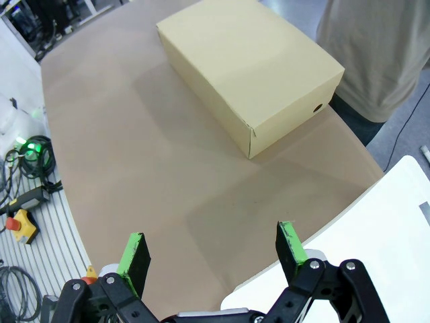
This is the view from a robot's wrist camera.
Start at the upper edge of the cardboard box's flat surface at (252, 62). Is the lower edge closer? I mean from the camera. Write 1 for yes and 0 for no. 1
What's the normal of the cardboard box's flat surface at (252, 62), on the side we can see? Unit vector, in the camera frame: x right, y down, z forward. [-0.13, -0.35, -0.93]
